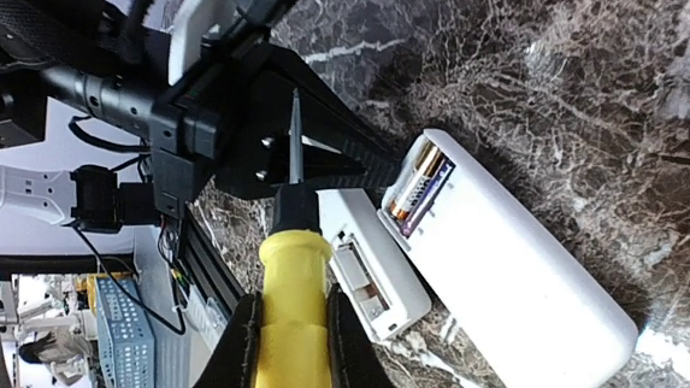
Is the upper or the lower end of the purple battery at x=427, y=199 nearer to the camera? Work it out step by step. Ends: lower x=403, y=235; upper x=450, y=161
Axis, upper to lower (right, down, forward): x=-0.41, y=0.77, z=0.49
Result: upper
